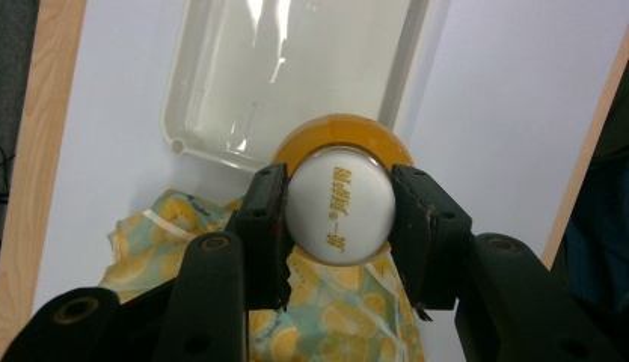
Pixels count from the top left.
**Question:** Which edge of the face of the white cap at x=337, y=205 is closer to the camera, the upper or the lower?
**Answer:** the upper edge

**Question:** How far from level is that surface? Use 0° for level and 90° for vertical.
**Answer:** 6 deg

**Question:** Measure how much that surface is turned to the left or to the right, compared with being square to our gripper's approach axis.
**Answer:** to the left by 7 deg

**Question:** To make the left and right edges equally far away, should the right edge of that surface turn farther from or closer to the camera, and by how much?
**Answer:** turn it farther from the camera by 2 deg

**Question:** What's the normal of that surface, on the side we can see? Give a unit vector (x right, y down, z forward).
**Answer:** [-0.10, 0.18, -0.98]

